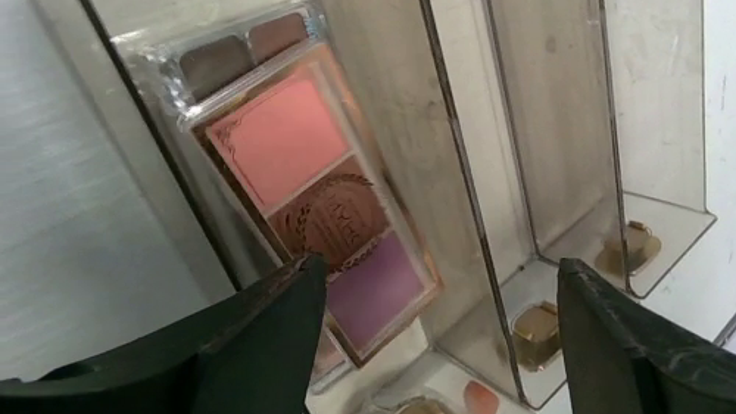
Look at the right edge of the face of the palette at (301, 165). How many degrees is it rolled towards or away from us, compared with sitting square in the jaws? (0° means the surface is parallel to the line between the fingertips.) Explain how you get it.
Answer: Normal (right, down, forward): (0.57, 0.22, -0.79)
Line between the fingertips: (0.99, 0.00, -0.17)
Result: 44° away
